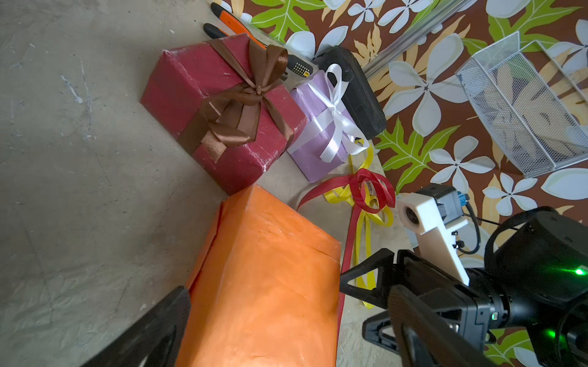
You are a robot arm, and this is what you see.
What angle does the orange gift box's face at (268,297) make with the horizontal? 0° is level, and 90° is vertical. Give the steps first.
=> Normal (right, down, forward): (0.67, -0.36, -0.65)
Up: (0.67, -0.34, -0.65)
Result: 1°.
